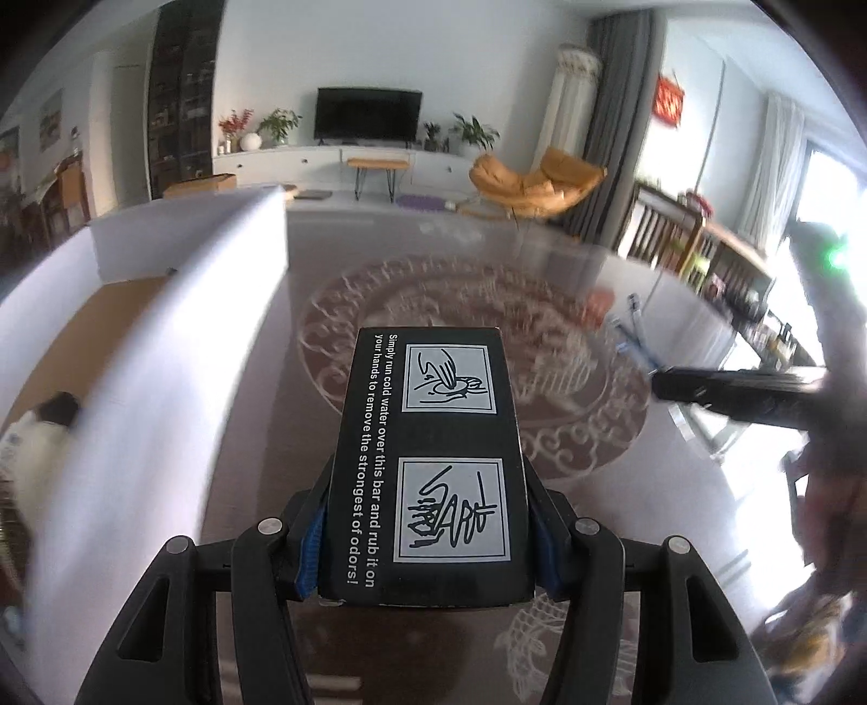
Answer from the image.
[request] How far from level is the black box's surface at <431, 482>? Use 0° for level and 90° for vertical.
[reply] 12°
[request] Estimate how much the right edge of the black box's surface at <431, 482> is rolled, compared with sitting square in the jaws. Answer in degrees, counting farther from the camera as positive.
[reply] -1
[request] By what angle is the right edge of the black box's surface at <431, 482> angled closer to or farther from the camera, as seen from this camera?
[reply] 1° farther
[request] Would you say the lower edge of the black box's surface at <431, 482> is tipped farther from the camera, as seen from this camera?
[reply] no
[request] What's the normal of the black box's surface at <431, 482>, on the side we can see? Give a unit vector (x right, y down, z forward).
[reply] (0.02, -0.65, -0.76)
